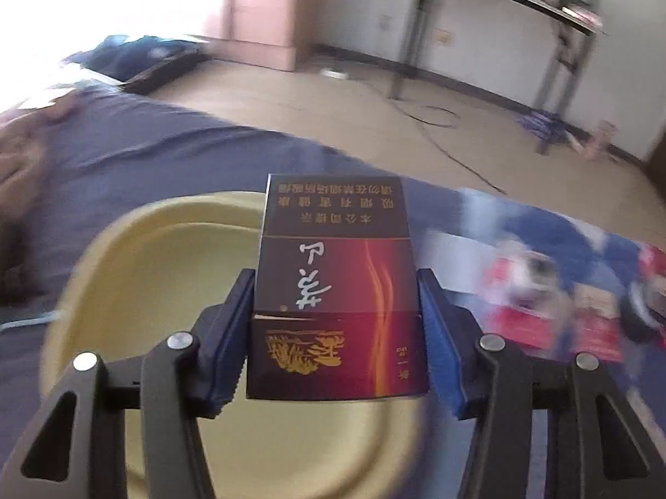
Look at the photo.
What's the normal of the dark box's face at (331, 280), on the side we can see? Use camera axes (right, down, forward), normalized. (0.03, -0.45, -0.89)
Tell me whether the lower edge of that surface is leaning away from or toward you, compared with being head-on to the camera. toward
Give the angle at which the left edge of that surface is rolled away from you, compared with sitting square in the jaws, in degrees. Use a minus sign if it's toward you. -1
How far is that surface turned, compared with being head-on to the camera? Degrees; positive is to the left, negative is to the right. -2
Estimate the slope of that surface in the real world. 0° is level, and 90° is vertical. 8°
